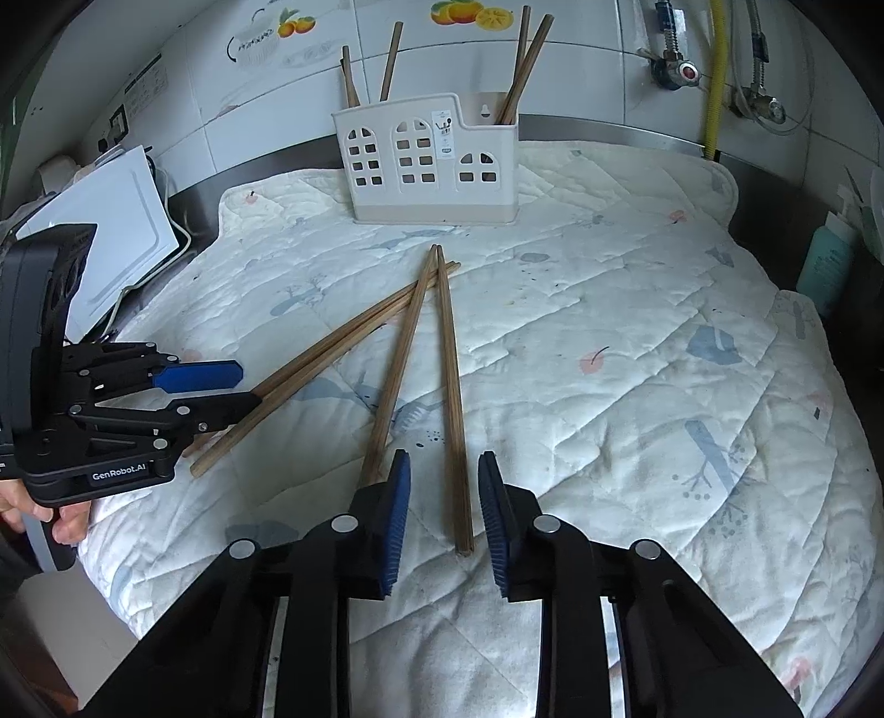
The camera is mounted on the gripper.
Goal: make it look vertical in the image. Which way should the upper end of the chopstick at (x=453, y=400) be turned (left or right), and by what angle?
turn it 4° right
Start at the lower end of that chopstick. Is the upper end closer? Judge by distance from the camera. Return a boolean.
false
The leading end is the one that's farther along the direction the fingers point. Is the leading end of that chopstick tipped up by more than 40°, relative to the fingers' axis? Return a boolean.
false
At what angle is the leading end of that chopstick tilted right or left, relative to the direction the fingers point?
2° left
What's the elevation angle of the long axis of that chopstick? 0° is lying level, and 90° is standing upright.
1°
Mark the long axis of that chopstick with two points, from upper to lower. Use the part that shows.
(x=440, y=245) and (x=463, y=555)
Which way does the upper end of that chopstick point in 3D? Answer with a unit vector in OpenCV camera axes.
(-0.04, -0.69, 0.72)
